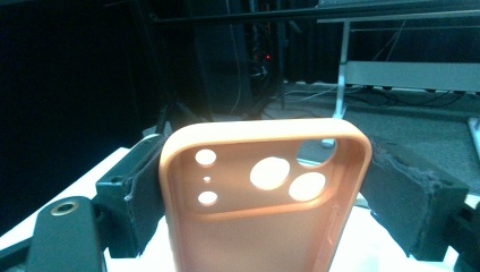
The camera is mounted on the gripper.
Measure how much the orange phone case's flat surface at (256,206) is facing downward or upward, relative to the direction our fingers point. Down by 4 deg
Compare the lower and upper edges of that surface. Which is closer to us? Upper
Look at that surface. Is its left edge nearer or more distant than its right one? Nearer
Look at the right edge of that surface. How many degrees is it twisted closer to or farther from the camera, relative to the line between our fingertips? Farther by 6 deg
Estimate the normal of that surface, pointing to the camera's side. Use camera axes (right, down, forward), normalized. (0.10, 0.38, -0.92)
